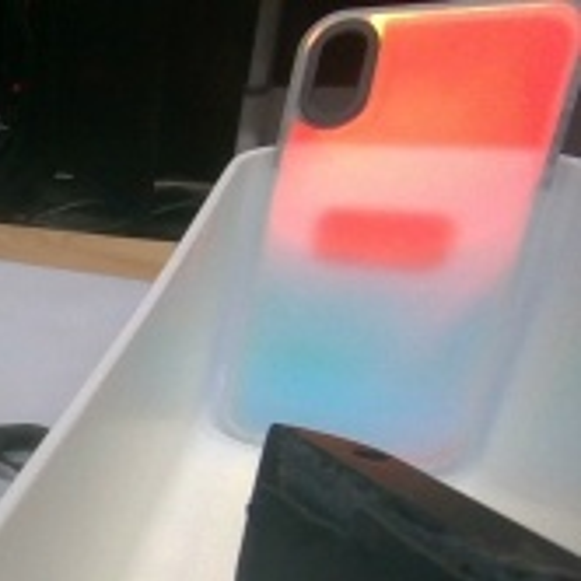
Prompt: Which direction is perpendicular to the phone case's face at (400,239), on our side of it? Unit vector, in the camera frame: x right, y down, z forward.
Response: x=0.06, y=0.10, z=-0.99

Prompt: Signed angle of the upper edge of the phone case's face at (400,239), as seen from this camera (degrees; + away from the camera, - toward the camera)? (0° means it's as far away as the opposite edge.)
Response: -3

